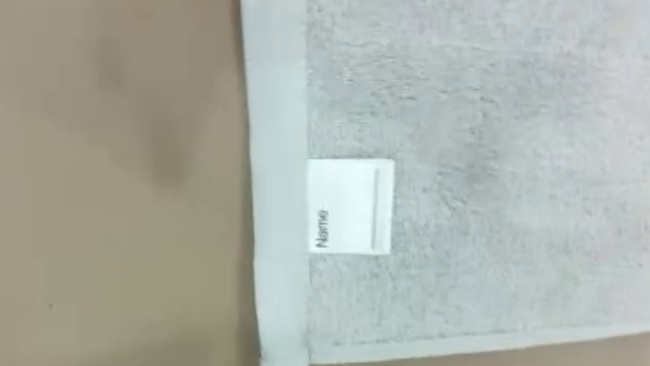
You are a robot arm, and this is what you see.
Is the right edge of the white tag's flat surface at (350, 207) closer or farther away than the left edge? farther away
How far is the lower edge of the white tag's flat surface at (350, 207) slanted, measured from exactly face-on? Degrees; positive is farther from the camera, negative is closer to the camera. 19
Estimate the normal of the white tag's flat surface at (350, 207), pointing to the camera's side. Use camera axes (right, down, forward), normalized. (0.19, 0.28, -0.94)
